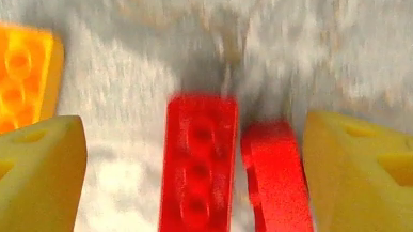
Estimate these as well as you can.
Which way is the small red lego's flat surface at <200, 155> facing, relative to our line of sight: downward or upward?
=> Down
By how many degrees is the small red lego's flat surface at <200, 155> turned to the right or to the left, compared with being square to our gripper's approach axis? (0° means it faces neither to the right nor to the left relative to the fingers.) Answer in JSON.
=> {"direction": "left", "degrees": 8}
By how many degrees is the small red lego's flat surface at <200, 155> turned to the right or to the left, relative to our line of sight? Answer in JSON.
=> {"direction": "left", "degrees": 6}
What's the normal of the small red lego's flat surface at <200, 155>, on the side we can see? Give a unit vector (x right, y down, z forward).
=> (-0.09, 0.22, -0.97)
